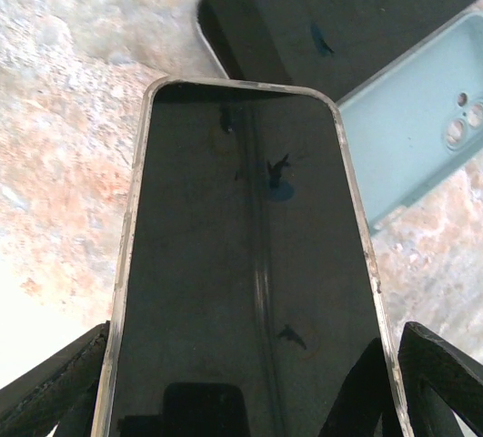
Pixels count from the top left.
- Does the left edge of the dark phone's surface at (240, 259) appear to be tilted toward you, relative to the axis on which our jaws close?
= Yes.
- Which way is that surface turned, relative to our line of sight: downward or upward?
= Up.
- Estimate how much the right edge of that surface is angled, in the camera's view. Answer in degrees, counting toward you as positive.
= -10
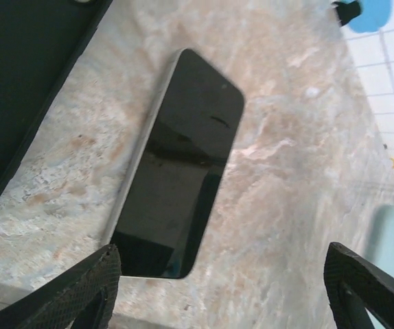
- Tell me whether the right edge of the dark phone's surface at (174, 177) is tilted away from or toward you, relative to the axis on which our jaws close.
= Away.
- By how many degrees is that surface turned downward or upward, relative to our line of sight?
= 10 degrees down.
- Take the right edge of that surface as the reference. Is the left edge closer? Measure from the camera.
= Yes.
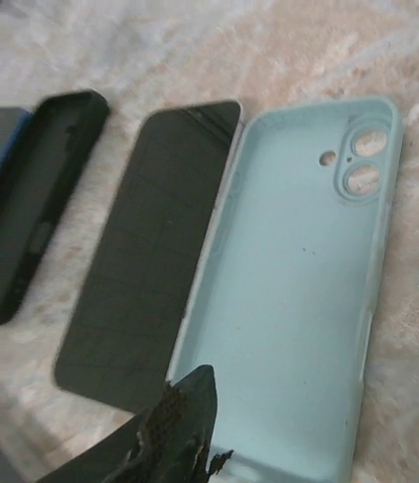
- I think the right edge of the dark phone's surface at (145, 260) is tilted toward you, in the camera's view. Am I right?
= Yes.
